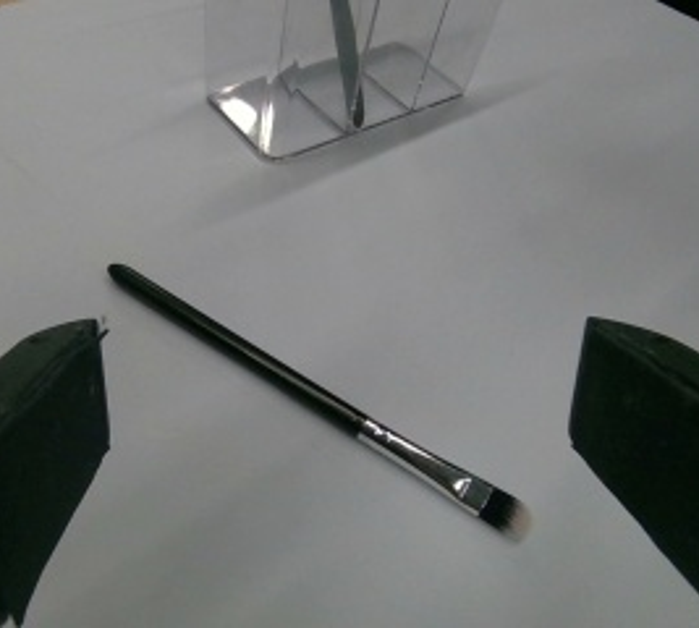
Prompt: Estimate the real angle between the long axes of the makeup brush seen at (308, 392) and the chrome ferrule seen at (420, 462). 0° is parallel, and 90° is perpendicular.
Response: 1 degree

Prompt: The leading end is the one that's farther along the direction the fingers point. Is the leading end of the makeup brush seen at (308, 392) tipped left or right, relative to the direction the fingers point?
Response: Left

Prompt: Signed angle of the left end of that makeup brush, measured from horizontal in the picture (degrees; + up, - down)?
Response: 32

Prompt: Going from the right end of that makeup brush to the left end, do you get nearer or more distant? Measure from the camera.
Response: More distant

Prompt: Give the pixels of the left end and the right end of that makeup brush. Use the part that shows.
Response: (108, 267) and (528, 529)

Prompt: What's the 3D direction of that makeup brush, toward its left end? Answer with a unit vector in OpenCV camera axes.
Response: x=-0.86, y=-0.49, z=0.14

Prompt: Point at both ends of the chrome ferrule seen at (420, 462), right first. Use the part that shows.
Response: (486, 502) and (359, 425)

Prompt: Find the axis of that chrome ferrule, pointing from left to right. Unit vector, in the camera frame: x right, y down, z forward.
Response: x=0.86, y=0.48, z=-0.15

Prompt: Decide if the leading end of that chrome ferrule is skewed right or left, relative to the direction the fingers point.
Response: Left

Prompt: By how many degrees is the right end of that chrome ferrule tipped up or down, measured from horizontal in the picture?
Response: 31 degrees down

